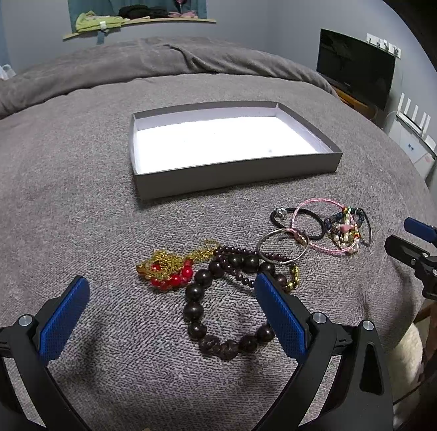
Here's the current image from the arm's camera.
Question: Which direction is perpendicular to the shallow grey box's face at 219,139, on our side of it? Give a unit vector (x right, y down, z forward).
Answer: [0.09, -0.62, -0.78]

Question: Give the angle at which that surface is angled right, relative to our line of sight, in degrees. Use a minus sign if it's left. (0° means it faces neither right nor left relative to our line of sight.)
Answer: 7

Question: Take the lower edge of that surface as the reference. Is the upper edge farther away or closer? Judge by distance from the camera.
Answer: farther away

